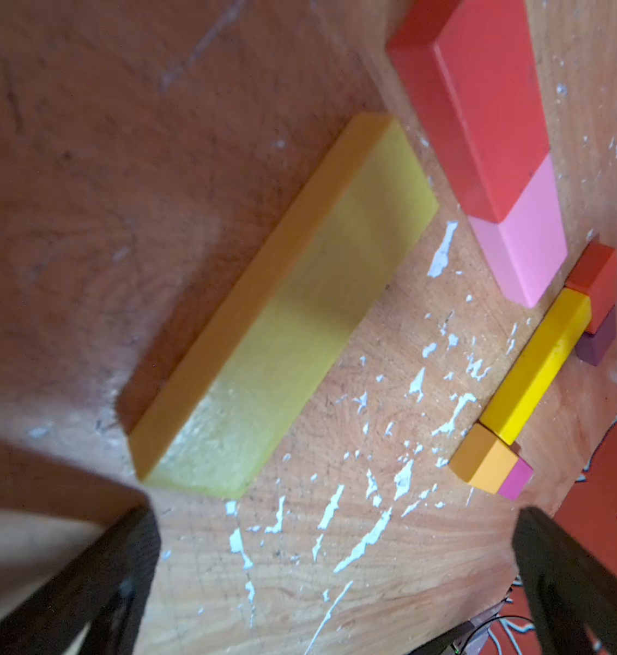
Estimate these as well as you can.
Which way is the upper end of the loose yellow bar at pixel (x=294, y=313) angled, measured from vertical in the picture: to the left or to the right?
To the right

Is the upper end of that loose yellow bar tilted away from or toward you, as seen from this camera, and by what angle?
1° away from me

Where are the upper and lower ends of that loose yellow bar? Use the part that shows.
(x=417, y=139) and (x=163, y=498)

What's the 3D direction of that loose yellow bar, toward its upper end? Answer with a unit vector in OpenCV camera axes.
(0.60, -0.80, 0.00)

